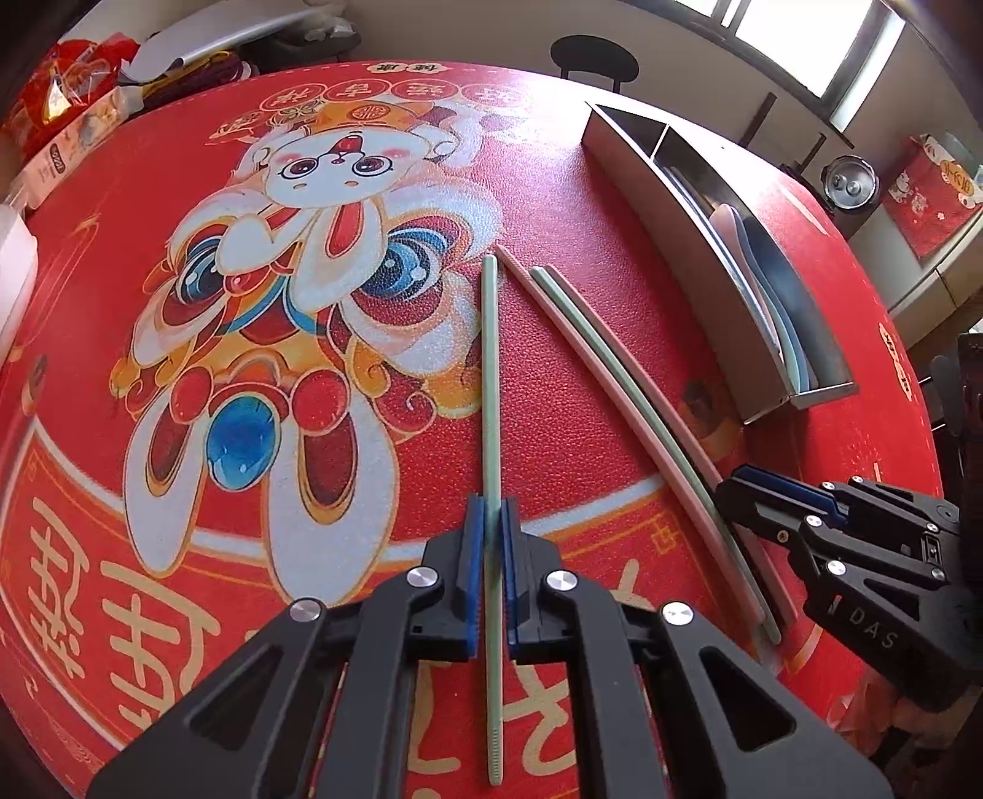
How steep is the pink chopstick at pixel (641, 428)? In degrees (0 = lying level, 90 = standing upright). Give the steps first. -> Ends: lower (759, 625); upper (495, 245)
Axis, upper to lower (right, down, forward): [0.54, 0.79, -0.29]
Up: [0.16, -0.42, -0.89]
Result: 0°
